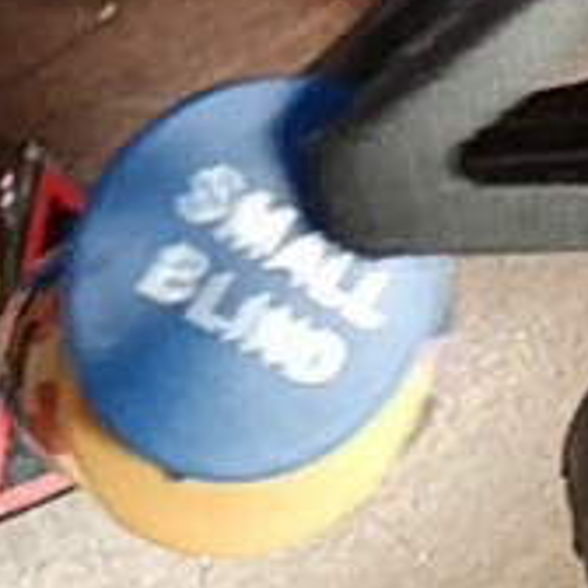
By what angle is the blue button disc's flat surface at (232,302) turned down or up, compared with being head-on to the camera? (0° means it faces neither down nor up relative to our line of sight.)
16 degrees down
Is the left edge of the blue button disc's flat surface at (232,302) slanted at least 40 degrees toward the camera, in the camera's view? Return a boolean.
false
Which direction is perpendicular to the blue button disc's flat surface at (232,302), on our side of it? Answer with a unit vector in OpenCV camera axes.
(0.45, 0.24, -0.86)
